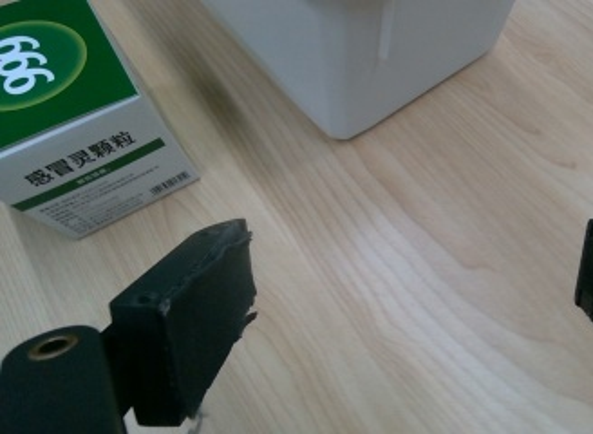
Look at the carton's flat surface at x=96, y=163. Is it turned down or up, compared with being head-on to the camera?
down
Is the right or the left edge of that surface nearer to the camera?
left
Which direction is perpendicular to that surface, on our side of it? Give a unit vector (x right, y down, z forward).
(0.49, 0.76, -0.44)
